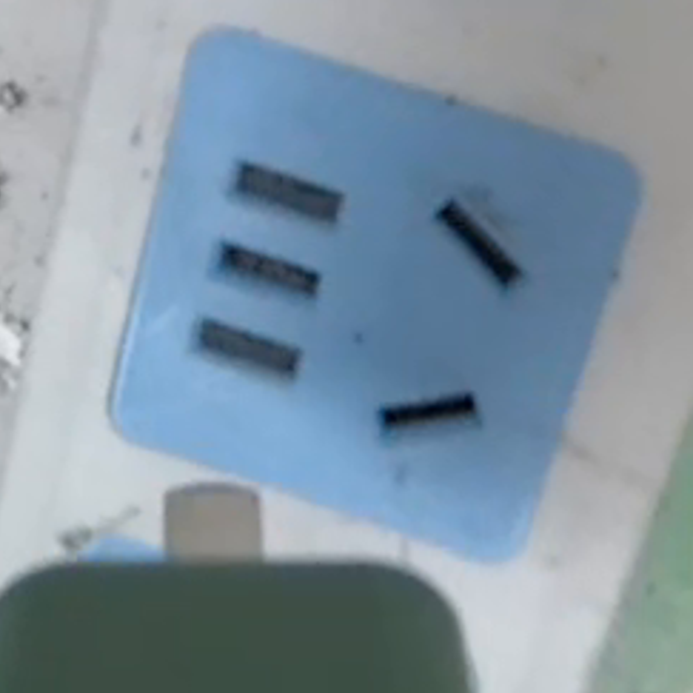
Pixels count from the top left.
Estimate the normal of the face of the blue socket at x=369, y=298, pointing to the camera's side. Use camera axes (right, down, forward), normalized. [-0.12, 0.45, -0.89]
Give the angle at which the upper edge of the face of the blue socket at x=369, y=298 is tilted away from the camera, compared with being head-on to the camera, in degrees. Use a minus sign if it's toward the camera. -25
